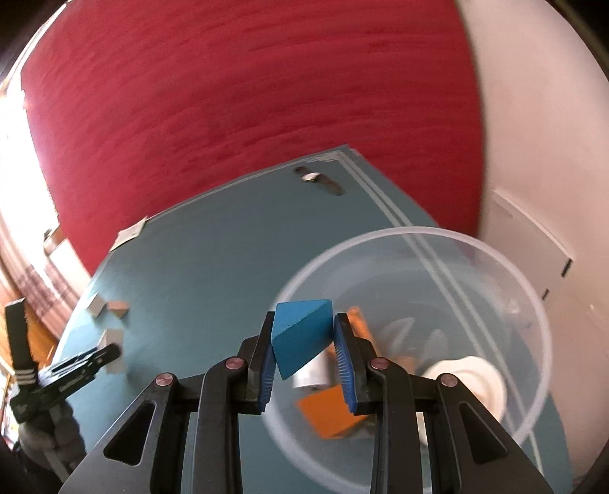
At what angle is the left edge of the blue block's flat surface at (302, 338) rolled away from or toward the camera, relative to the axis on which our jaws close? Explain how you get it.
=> Normal (right, down, forward): [0.65, 0.13, -0.75]
Line between the fingertips: [1.00, 0.00, 0.00]
Result: 40 degrees toward the camera
